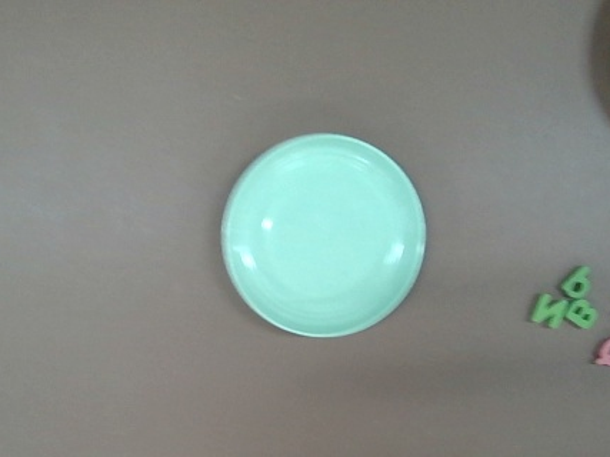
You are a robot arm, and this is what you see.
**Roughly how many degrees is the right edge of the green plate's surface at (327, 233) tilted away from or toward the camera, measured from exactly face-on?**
6 deg away

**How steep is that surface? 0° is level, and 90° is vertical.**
1 deg

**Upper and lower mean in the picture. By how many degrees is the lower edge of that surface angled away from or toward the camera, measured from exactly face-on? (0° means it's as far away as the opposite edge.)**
0 deg

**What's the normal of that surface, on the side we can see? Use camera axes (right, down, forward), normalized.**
[0.06, -0.01, -1.00]

